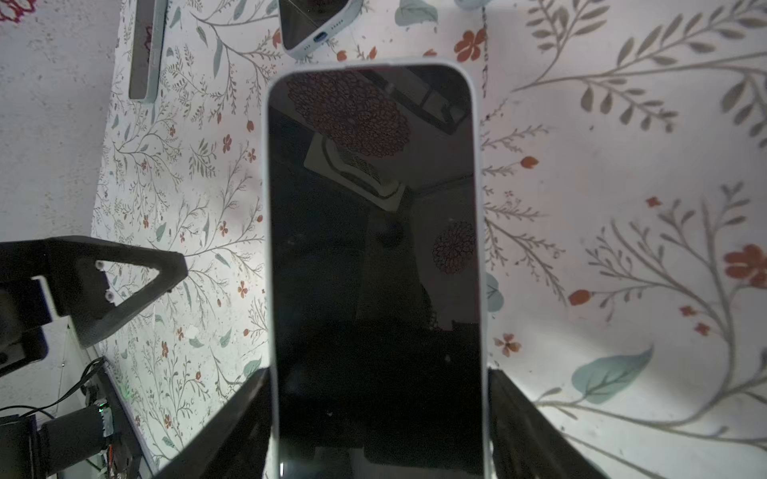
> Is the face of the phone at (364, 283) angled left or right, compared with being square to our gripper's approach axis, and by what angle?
5 degrees left.
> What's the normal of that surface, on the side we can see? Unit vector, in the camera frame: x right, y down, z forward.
x=-0.07, y=0.01, z=-1.00
